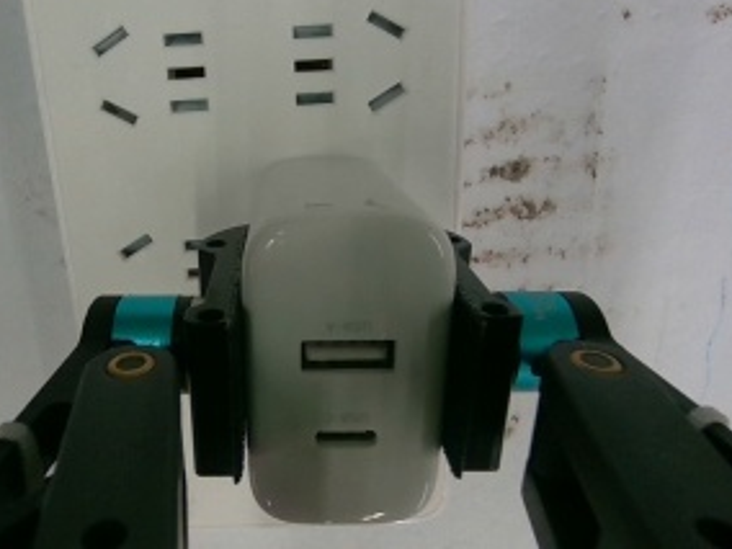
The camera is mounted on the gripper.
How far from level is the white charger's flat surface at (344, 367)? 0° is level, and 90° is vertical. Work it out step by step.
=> Normal (right, down, forward): [0.15, 0.33, -0.93]
Up: [0.14, 0.33, -0.93]
Result: 0 degrees
